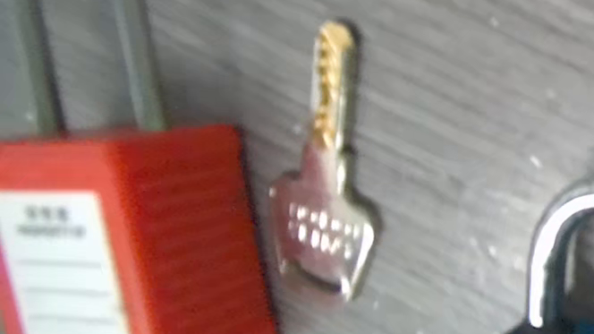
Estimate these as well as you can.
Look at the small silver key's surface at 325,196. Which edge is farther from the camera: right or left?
The left edge.
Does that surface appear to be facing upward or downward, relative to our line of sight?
Downward.
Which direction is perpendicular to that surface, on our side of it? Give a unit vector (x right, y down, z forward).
(-0.76, 0.21, -0.61)
